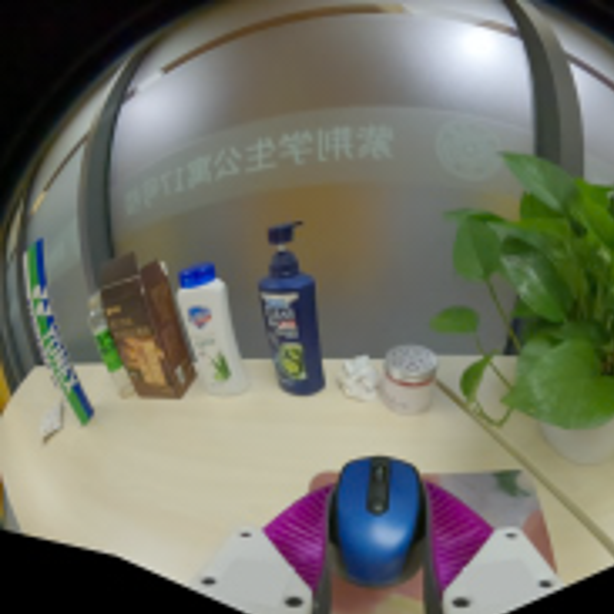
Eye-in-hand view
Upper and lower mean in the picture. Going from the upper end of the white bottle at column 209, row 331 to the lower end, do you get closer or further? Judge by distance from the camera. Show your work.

Ends: lower column 229, row 396; upper column 196, row 265
Axis, upper to lower (right, down, forward): [0.10, 0.93, 0.36]
Result: further

